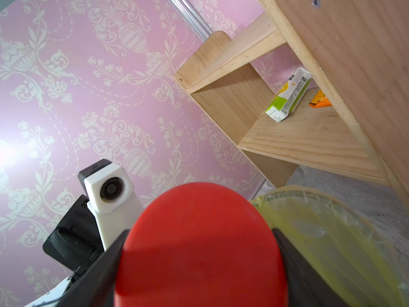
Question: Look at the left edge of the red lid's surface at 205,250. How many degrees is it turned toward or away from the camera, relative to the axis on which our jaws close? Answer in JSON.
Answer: {"direction": "toward", "degrees": 1}

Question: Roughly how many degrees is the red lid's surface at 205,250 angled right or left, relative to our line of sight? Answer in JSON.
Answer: {"direction": "right", "degrees": 3}

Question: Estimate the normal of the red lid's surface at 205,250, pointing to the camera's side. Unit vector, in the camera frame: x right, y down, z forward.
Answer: (0.05, -0.44, -0.90)

